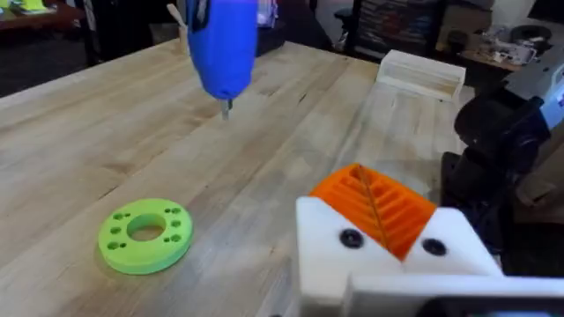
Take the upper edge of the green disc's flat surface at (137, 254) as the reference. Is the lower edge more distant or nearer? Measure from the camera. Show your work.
Normal (right, down, forward): (0.12, -0.77, -0.63)
Result: nearer

